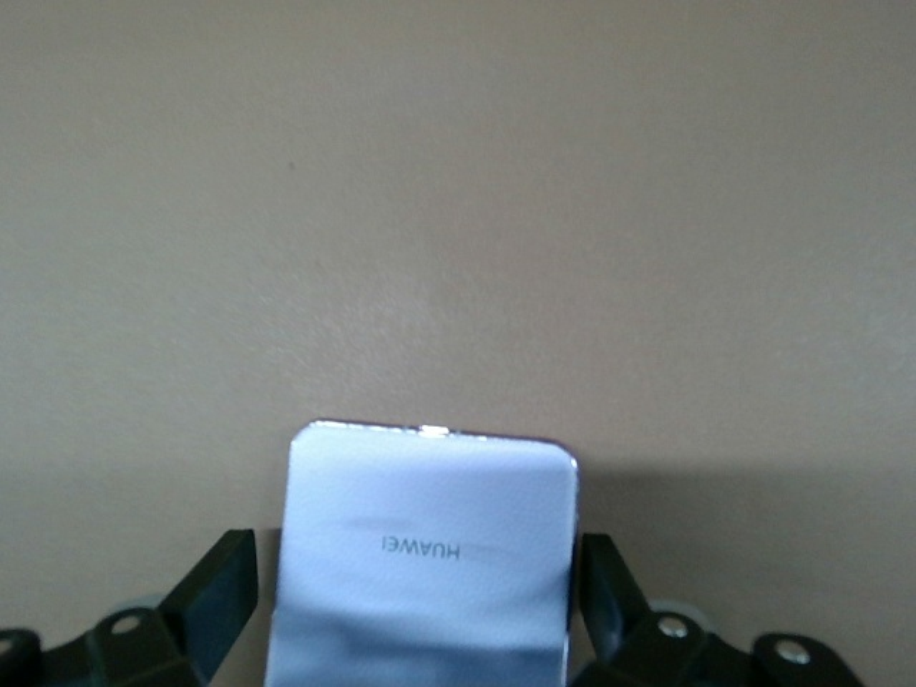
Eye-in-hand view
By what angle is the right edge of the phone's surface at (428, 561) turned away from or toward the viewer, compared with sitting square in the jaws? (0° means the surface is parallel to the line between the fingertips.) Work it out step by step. Normal (right, down, forward): (-0.07, -0.11, -0.99)
Line between the fingertips: (1.00, -0.01, 0.00)
Result: 4 degrees toward
